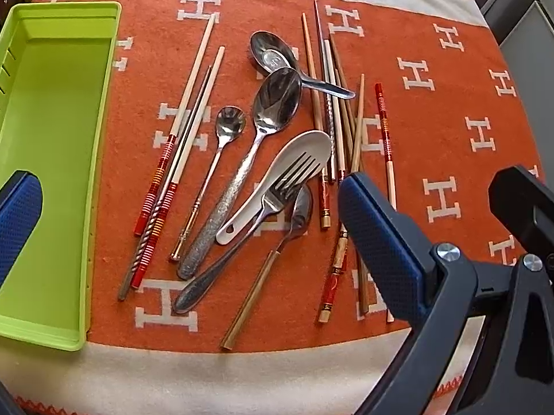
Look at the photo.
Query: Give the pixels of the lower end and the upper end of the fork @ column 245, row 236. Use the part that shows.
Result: column 173, row 311 and column 311, row 154
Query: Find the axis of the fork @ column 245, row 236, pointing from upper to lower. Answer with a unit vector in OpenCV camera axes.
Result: x=-0.59, y=0.75, z=-0.28
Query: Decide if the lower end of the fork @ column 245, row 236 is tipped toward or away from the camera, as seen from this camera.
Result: Toward
